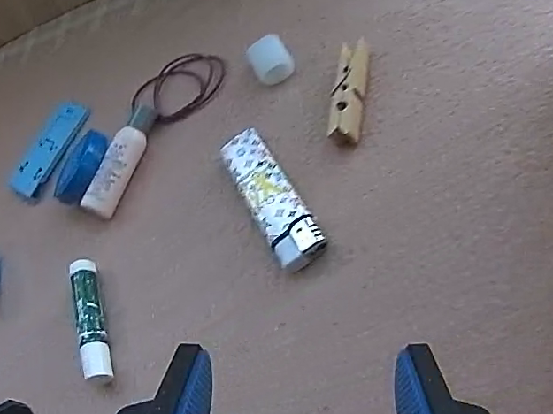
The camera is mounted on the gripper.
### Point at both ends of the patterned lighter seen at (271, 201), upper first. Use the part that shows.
(231, 138) and (311, 264)

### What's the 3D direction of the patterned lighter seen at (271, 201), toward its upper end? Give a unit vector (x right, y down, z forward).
x=-0.43, y=-0.67, z=0.60

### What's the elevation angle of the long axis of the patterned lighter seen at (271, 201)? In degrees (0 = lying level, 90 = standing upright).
1 degree

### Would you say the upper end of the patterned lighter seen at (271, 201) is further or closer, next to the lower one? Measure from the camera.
further

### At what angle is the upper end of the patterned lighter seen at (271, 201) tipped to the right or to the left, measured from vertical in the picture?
left by 32 degrees

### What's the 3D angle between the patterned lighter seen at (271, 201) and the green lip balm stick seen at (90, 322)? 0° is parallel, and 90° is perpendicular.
11 degrees

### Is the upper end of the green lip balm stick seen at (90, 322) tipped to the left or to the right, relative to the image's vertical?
left

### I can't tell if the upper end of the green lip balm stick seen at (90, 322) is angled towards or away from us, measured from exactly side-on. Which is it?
away

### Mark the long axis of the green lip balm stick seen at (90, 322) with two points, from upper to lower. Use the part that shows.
(82, 259) and (100, 385)

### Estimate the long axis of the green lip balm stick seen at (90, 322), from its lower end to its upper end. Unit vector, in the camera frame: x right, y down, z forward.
x=-0.28, y=-0.78, z=0.56

